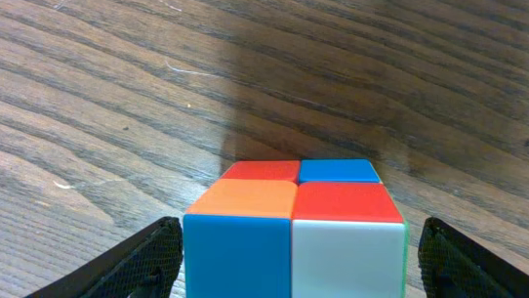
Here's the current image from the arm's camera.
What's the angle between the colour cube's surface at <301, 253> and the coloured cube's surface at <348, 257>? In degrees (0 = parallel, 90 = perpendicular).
1 degree

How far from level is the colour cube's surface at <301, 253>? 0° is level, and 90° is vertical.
1 degree

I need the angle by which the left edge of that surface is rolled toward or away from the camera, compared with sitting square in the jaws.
5 degrees away from the camera

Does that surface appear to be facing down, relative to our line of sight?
yes

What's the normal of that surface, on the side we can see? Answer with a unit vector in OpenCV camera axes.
(-0.19, 0.19, -0.96)

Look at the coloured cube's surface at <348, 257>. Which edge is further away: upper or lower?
the lower edge

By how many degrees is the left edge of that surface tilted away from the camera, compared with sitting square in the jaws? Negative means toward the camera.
6

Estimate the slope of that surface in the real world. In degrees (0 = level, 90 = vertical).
1 degree

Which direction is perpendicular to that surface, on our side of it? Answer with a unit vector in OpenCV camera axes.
(-0.20, 0.19, -0.96)

